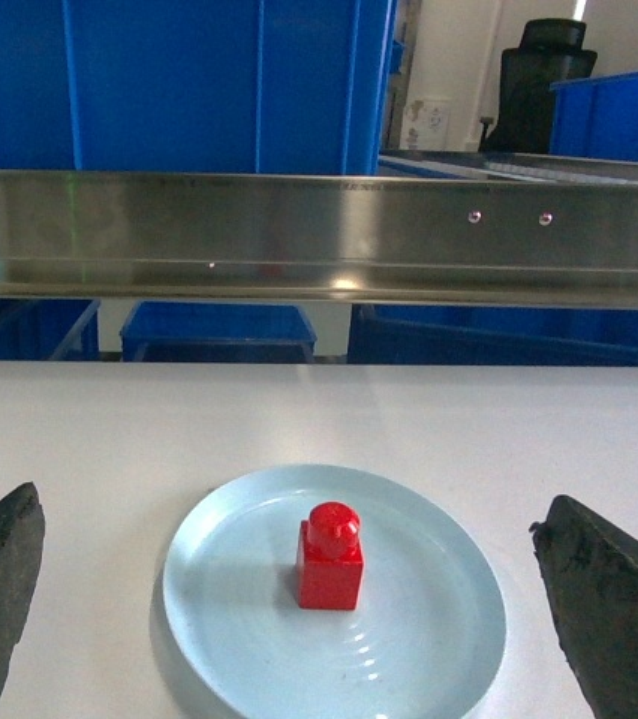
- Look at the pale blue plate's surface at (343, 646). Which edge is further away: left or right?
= right
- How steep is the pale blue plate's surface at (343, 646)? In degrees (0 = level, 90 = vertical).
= 1 deg
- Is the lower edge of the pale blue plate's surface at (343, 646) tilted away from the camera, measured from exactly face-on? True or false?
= false
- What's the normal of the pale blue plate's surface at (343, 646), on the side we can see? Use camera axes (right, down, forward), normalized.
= x=0.08, y=-0.87, z=-0.48
